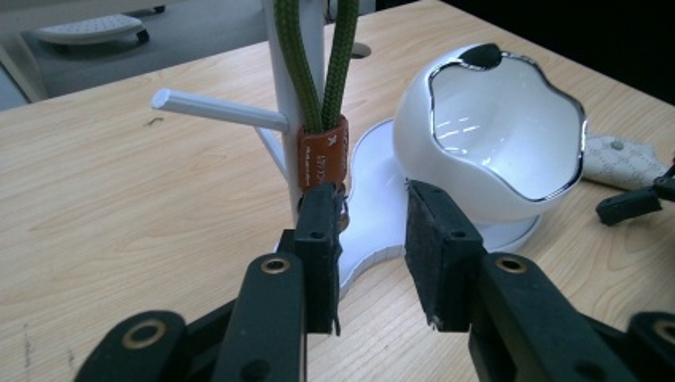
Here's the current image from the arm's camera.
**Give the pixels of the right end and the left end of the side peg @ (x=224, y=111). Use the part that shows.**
(x=288, y=123) and (x=153, y=97)

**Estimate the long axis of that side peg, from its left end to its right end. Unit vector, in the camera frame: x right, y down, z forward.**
(0.57, -0.03, 0.82)

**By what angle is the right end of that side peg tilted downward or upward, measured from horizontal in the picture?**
11° down.

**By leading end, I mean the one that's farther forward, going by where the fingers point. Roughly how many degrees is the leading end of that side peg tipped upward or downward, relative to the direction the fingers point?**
16° down.

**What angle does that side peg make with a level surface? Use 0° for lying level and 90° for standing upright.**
35°.

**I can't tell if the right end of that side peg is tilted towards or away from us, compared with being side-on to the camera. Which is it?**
Away.

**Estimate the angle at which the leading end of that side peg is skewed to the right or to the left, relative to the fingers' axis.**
36° right.

